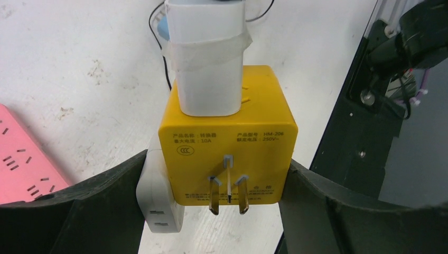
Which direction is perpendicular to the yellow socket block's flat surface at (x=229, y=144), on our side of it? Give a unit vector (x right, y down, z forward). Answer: (0.03, 0.57, -0.82)
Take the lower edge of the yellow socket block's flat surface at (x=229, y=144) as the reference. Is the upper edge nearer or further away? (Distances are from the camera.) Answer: nearer
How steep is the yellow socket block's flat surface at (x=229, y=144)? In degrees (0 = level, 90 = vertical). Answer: 48 deg
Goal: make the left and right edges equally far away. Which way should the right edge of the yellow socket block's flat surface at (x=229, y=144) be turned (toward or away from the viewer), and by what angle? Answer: turn it 4 deg toward the viewer
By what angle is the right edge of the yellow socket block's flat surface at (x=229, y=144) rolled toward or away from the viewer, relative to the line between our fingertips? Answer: 2 deg away from the viewer
